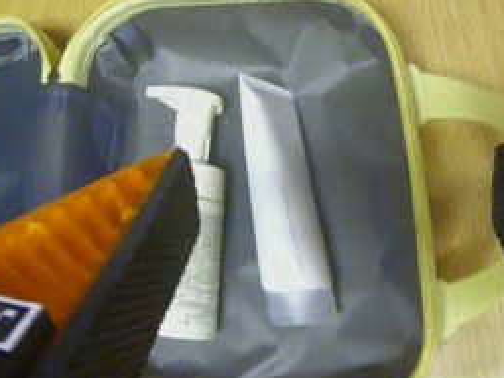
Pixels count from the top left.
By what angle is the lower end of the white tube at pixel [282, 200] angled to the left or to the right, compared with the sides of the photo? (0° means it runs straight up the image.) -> 10° right.
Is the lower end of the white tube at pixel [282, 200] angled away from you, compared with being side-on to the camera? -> No.
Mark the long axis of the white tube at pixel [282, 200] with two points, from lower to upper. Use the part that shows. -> [306, 324] and [262, 73]
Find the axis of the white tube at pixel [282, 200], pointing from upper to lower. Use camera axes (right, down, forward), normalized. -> x=0.11, y=0.96, z=-0.27
